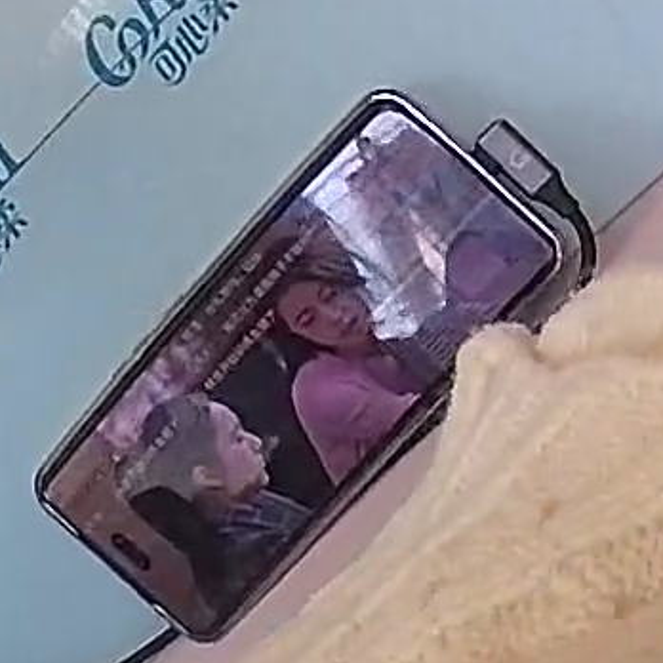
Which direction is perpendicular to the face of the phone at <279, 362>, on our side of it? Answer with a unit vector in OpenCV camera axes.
(-0.13, 0.04, -0.99)

